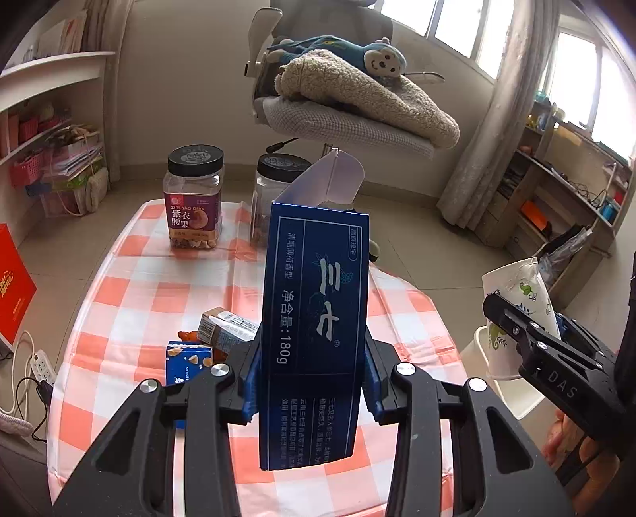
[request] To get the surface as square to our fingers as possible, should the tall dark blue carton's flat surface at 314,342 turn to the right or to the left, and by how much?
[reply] turn it 10 degrees left
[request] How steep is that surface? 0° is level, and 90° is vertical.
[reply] 42 degrees
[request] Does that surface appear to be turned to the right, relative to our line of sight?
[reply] yes
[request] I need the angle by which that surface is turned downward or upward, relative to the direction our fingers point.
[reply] 21 degrees up
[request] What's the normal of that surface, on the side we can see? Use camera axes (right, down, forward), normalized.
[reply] [0.20, -0.12, -0.97]
